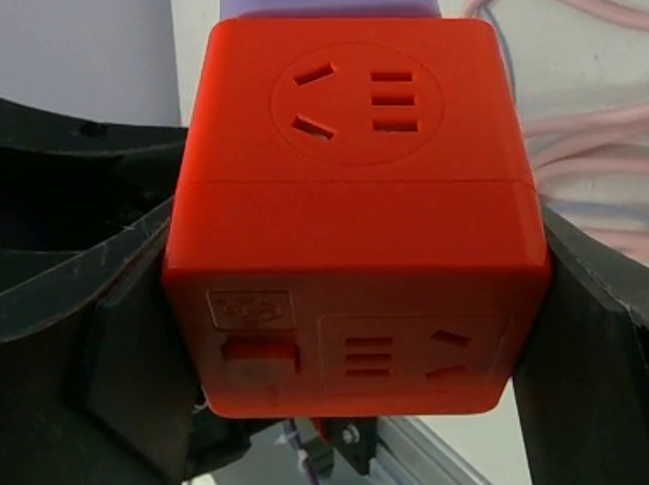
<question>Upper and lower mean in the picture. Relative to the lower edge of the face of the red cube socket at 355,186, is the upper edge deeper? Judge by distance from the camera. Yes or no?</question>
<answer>yes</answer>
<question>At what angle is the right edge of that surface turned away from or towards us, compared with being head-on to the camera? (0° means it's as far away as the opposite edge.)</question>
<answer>0°</answer>
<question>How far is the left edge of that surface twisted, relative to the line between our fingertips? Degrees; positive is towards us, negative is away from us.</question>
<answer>1</answer>
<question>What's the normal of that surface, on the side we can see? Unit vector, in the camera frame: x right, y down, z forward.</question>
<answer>x=-0.04, y=-0.50, z=-0.86</answer>
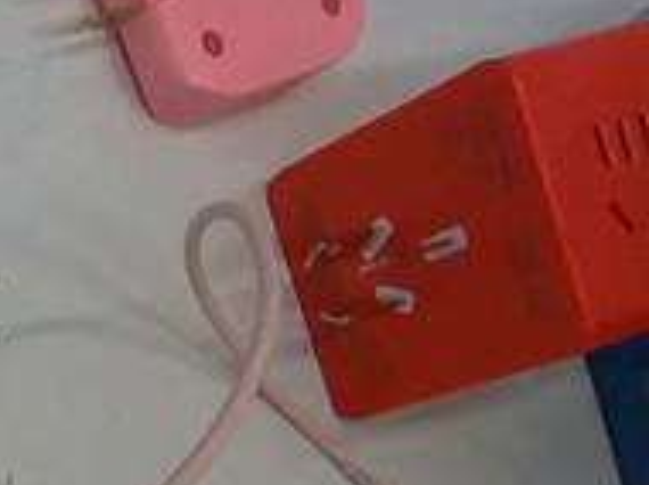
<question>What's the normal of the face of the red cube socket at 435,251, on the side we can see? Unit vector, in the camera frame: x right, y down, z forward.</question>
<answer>x=-0.62, y=0.20, z=-0.76</answer>
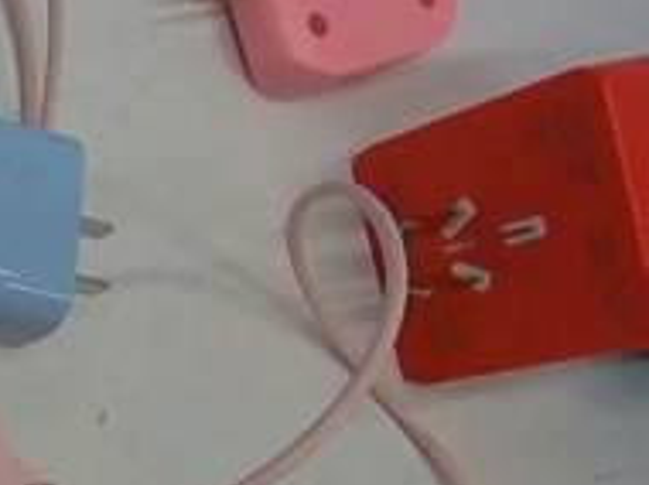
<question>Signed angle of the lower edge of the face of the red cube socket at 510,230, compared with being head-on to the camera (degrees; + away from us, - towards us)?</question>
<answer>10</answer>
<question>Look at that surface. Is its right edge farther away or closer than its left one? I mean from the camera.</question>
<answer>closer</answer>
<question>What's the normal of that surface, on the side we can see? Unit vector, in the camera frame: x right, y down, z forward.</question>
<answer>x=-0.66, y=0.16, z=-0.74</answer>
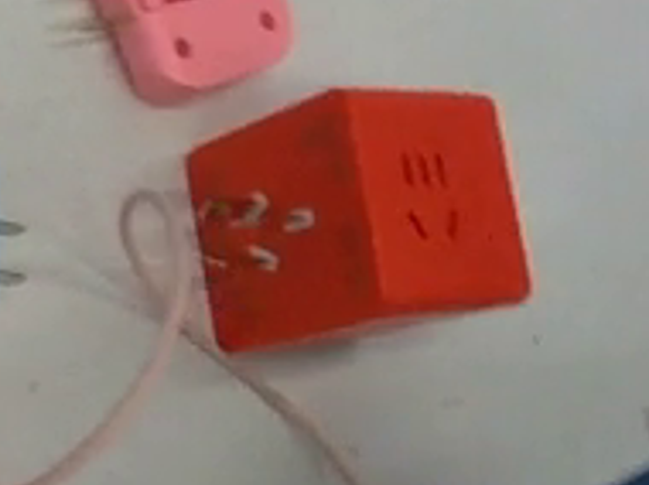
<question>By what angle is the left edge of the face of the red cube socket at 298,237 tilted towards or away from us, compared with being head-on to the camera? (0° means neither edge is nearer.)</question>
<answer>42° away</answer>
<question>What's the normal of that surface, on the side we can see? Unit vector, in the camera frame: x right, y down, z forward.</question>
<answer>x=-0.65, y=0.05, z=-0.75</answer>
